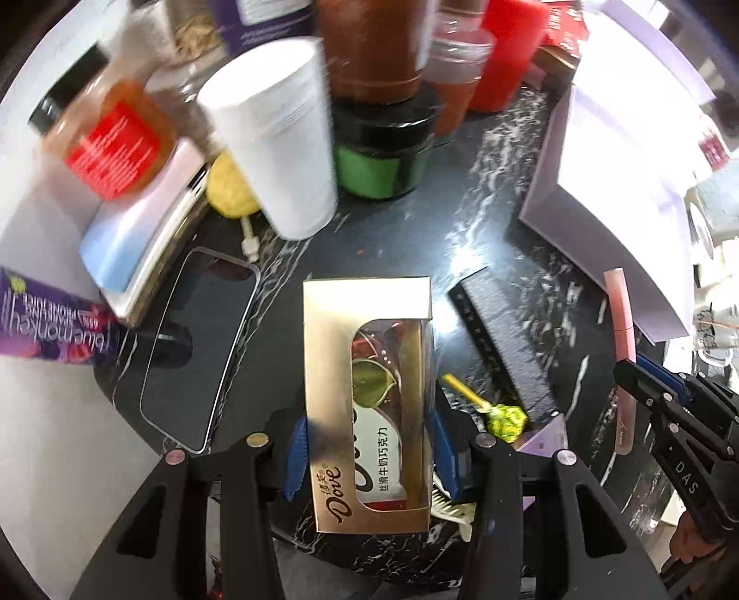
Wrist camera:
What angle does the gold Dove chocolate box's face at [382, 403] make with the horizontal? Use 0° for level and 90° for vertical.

5 degrees

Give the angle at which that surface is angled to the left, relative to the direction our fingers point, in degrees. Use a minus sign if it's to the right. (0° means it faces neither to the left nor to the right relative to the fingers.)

-3

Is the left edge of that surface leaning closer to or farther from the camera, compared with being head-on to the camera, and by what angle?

6 degrees closer

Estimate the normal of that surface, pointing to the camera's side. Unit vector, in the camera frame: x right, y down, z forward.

(0.06, -0.14, -0.99)

